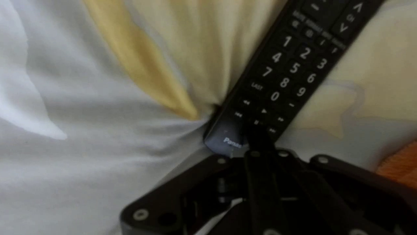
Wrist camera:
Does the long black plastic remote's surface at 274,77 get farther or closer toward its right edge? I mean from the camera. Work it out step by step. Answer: Normal (right, down, forward): (0.09, 0.28, -0.96)
Result: farther
